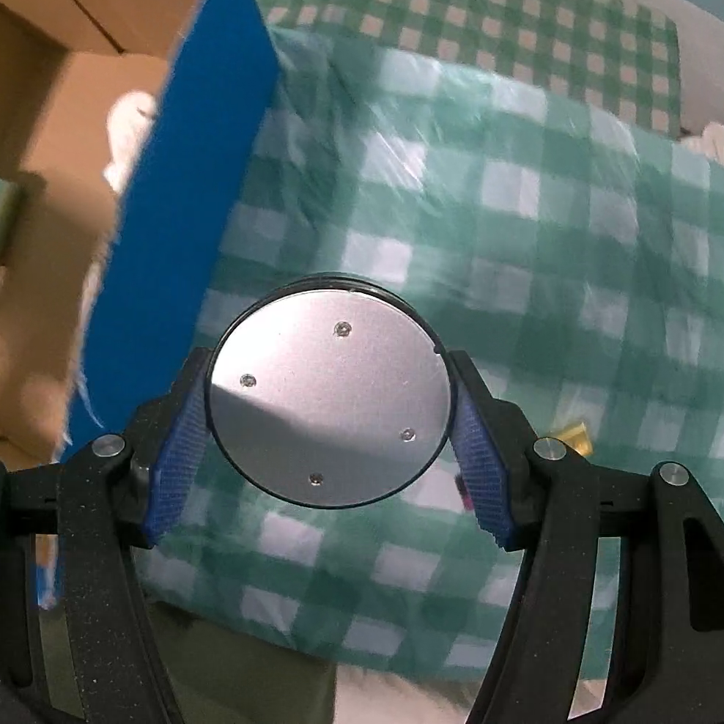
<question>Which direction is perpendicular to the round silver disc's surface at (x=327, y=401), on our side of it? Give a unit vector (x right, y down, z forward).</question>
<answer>[0.03, 0.23, -0.97]</answer>
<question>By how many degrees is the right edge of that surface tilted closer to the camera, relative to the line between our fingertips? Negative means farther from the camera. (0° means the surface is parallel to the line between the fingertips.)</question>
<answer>3</answer>
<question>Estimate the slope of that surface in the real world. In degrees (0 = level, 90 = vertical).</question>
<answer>8 deg</answer>
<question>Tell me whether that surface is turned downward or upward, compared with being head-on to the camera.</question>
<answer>down</answer>
